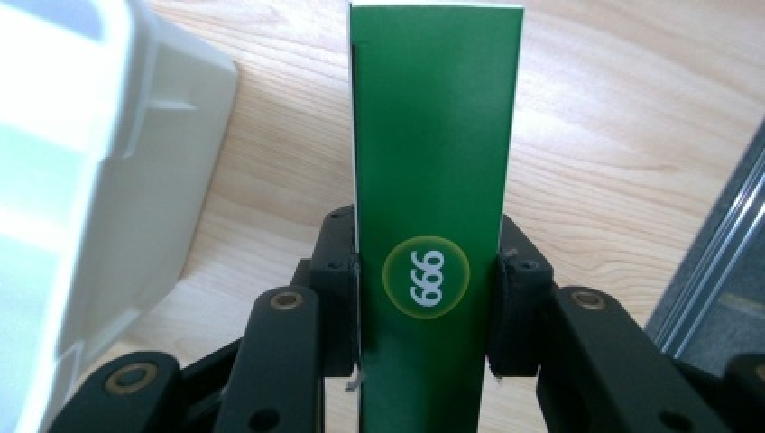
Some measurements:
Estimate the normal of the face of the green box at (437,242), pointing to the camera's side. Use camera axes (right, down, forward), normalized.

(-0.01, 0.27, -0.96)

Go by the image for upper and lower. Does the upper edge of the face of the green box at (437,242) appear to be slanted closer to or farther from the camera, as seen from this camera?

closer to the camera

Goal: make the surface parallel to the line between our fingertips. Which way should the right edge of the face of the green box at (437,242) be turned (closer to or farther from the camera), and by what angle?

turn it 1° farther from the camera

